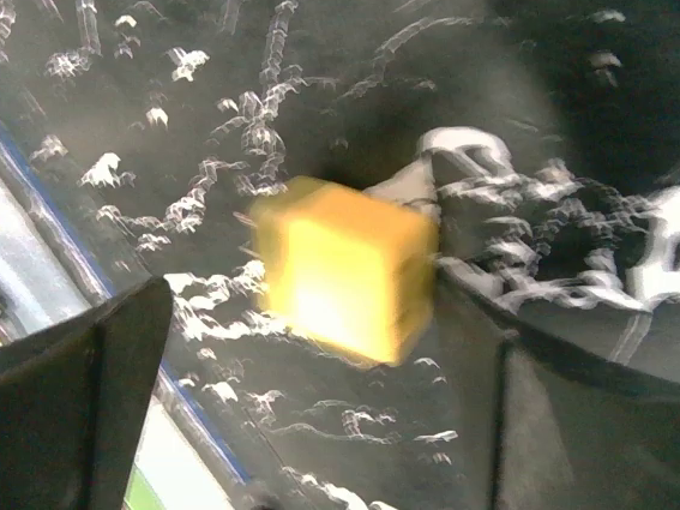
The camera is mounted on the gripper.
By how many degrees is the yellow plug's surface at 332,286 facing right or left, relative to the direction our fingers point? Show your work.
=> Normal (right, down, forward): (-0.54, 0.51, -0.66)
Fingers: (-0.03, -0.80, 0.60)
Result: left by 36 degrees
